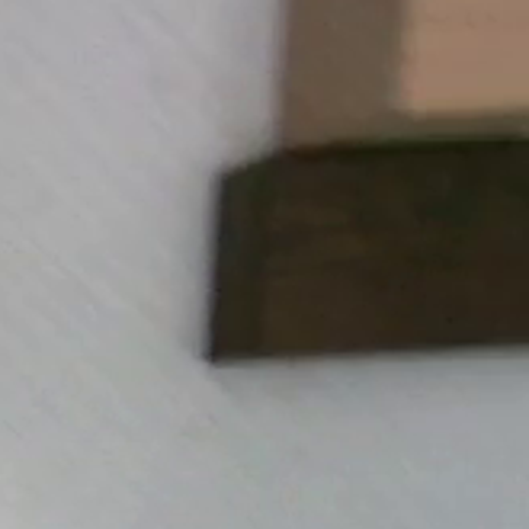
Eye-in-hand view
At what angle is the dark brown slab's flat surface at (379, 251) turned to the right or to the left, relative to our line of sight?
32° right
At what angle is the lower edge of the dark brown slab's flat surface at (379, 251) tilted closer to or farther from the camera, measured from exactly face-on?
6° closer
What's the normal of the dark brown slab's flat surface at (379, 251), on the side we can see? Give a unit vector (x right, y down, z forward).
x=0.48, y=-0.09, z=-0.87
